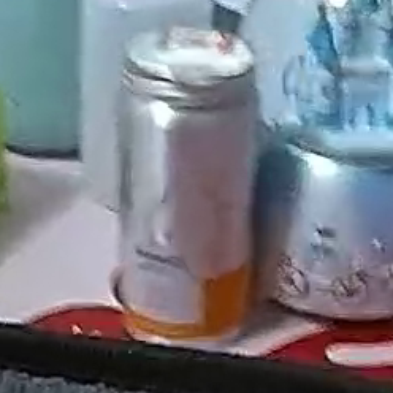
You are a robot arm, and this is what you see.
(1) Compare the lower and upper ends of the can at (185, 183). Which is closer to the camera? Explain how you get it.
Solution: Ends: lower (185, 341); upper (191, 26)
Axis, upper to lower (right, down, forward): [-0.02, 0.93, 0.38]
Result: upper
